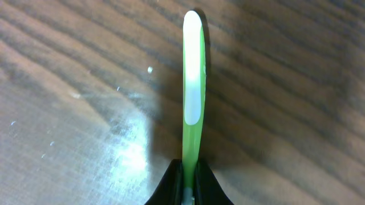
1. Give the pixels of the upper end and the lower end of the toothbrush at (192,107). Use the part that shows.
(197,11) and (187,204)
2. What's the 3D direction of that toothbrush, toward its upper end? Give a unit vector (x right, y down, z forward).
[0.04, -1.00, -0.05]
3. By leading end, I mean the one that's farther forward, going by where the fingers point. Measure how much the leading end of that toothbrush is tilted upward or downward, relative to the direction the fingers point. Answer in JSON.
{"direction": "up", "degrees": 67}
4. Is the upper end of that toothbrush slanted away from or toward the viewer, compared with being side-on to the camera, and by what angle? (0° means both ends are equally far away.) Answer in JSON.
{"direction": "toward", "degrees": 6}
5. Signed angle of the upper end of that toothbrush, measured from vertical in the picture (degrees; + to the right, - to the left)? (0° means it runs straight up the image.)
3
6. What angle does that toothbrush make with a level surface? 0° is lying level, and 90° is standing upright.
6°.
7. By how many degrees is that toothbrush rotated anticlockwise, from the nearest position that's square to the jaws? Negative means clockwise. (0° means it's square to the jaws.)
-2
